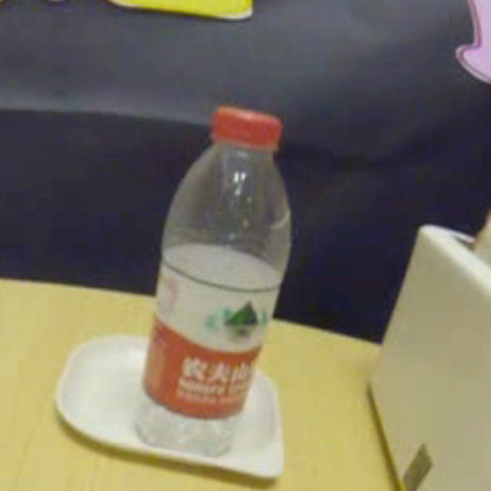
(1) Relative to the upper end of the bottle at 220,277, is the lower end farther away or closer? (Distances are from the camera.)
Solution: farther away
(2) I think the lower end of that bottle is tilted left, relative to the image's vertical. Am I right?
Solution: yes
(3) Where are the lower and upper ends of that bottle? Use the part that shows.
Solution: 181,451 and 243,109
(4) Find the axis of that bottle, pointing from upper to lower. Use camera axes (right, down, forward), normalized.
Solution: [-0.20, 0.96, 0.20]
